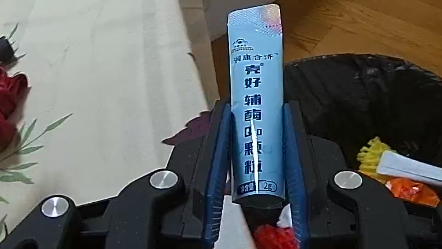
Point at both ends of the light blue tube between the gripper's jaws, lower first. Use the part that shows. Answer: (257, 207) and (255, 5)
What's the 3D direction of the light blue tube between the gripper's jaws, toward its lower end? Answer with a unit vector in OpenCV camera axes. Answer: (-0.06, 0.83, -0.55)
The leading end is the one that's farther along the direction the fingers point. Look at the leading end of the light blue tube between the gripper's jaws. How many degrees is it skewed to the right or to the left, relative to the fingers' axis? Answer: left by 1°
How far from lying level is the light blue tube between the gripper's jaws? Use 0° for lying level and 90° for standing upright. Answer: 4°
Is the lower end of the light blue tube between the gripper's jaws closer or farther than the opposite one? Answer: closer
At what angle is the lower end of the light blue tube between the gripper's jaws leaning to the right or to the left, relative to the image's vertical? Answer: right by 1°
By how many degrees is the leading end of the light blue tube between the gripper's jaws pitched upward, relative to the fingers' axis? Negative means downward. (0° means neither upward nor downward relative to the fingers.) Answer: 26
